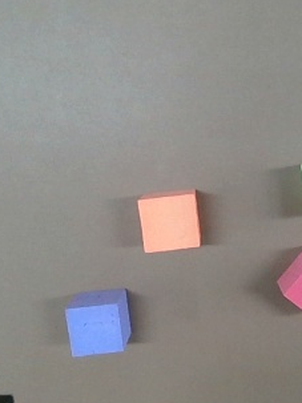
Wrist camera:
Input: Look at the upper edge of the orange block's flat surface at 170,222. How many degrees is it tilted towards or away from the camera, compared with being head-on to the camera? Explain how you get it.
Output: Normal (right, down, forward): [-0.10, 0.13, -0.99]
Result: towards the camera by 10 degrees
